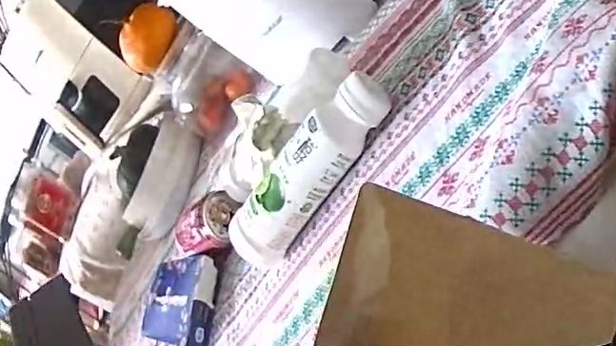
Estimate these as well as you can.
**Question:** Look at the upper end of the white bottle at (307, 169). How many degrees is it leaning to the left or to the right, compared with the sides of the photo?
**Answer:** right by 37 deg

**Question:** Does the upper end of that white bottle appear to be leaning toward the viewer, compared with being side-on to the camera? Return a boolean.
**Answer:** true

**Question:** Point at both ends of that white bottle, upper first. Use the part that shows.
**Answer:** (376, 84) and (244, 259)

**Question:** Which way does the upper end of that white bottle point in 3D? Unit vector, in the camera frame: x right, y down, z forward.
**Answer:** (0.60, -0.71, -0.36)

